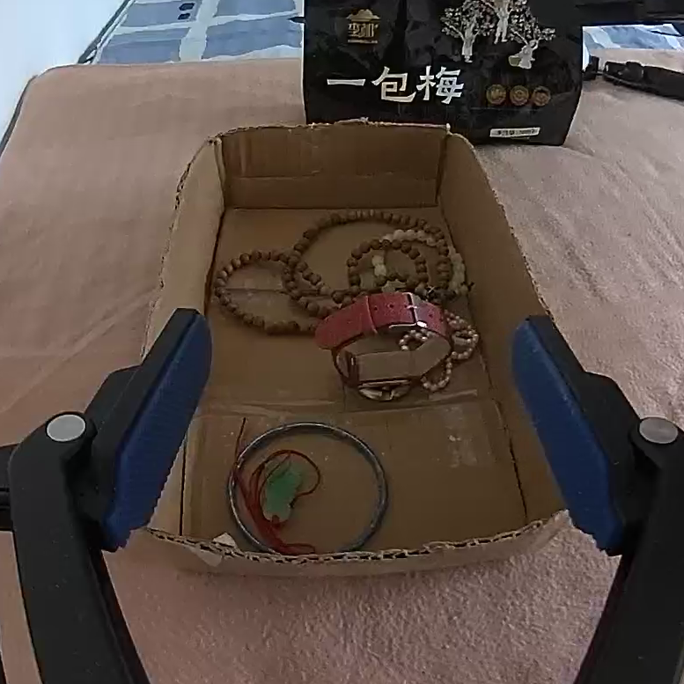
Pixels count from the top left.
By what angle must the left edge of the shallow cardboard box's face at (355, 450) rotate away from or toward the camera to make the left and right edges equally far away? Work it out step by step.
Normal (right, down, forward): x=0.02, y=-0.59, z=-0.80
Result: turn it 2° away from the camera
